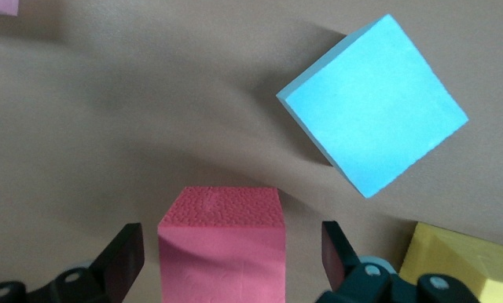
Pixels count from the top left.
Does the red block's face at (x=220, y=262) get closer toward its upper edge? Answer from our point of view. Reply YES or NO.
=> YES
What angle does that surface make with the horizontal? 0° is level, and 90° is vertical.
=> 2°
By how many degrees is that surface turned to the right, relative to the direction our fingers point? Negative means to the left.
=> -1
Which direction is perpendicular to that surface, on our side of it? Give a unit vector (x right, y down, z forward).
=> x=-0.02, y=0.16, z=-0.99
